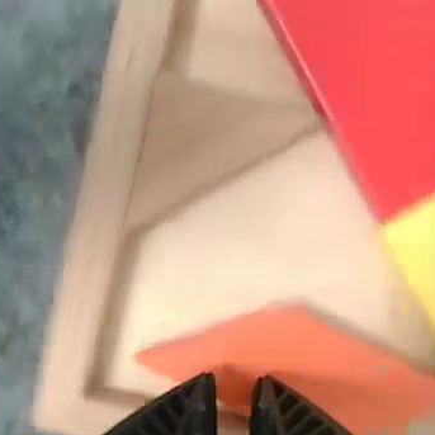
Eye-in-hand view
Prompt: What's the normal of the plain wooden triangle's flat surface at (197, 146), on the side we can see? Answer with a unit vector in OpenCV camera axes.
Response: (0.04, 0.01, -1.00)

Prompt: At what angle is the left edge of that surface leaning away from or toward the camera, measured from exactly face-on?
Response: 1° toward the camera

